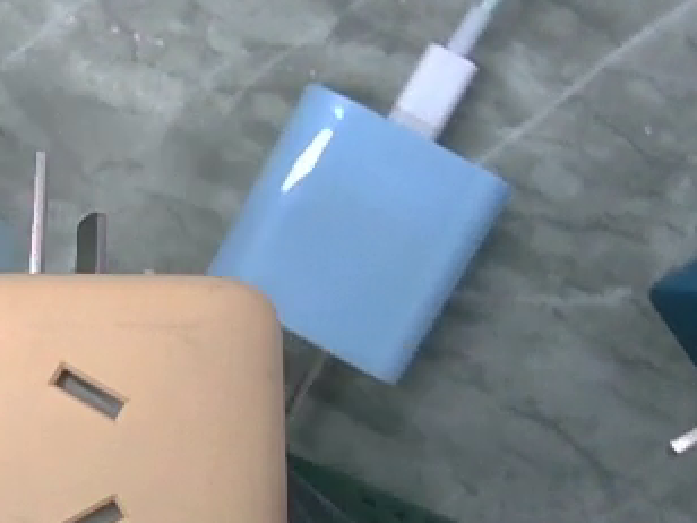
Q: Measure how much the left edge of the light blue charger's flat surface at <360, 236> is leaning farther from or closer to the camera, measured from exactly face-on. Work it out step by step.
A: Normal (right, down, forward): [0.06, 0.03, -1.00]
Result: 4° closer to the camera.
